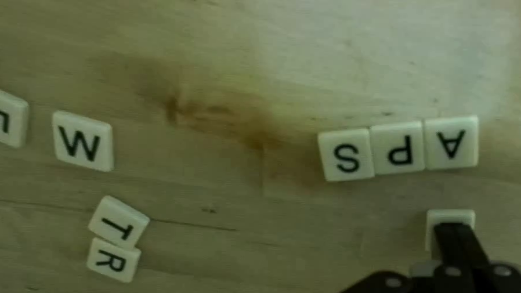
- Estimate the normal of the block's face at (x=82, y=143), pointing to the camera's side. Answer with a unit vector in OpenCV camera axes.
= (-0.24, 0.38, -0.89)
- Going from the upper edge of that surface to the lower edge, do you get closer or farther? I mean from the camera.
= Farther.
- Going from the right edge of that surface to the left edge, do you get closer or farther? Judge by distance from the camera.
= Farther.
